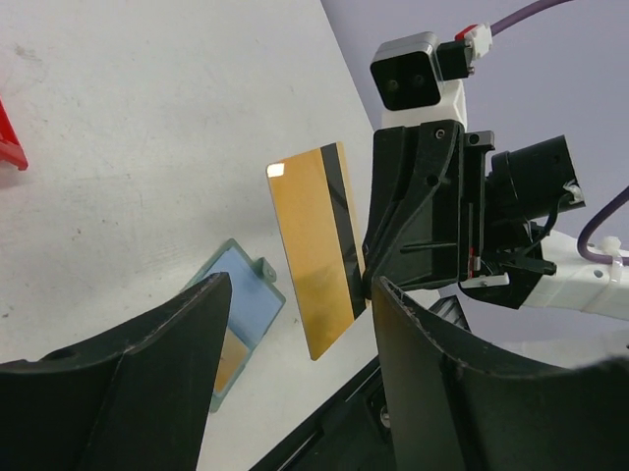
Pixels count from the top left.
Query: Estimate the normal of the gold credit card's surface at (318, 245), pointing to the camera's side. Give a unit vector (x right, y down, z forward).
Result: x=0.76, y=0.04, z=-0.65
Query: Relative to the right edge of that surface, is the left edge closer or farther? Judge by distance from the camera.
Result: Closer
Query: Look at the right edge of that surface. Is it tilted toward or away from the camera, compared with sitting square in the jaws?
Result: Away from the camera
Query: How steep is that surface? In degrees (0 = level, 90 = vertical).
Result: 20°
